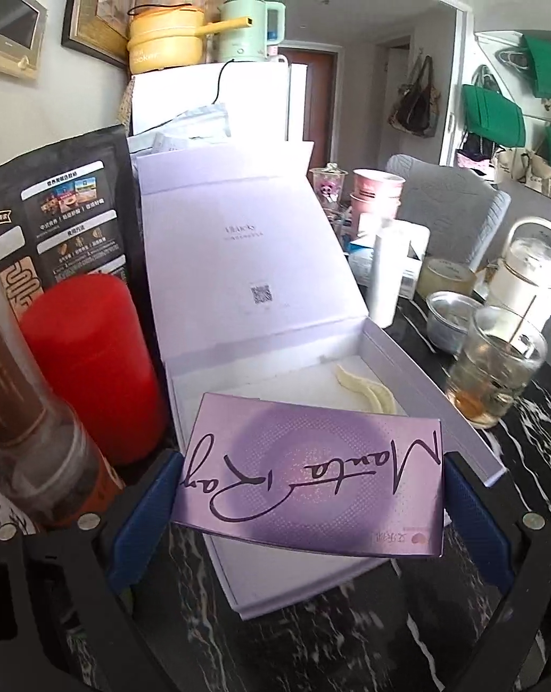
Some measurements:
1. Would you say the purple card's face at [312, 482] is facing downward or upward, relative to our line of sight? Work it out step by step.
Normal (right, down, forward): [-0.09, -0.59, -0.80]
Result: Up.
